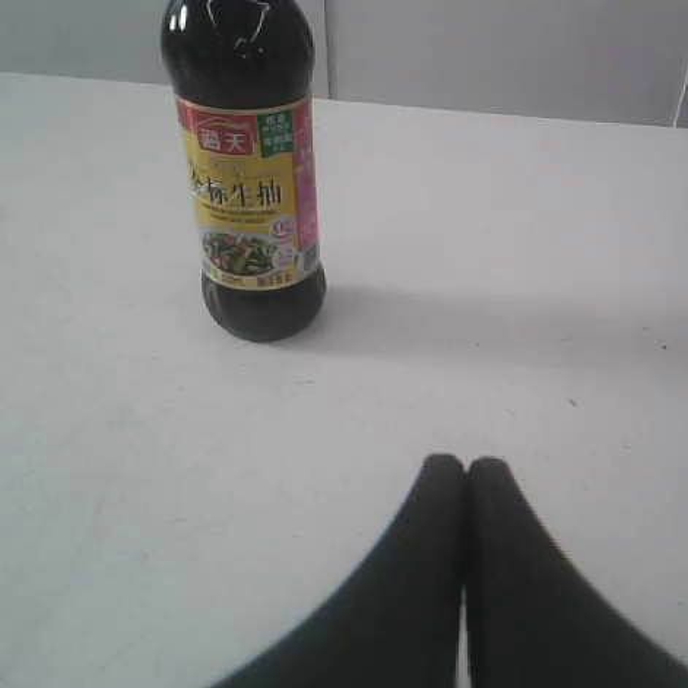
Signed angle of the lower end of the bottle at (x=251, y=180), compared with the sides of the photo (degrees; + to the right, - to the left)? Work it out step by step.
Ends: lower (x=271, y=342); upper (x=228, y=0)
Result: 7

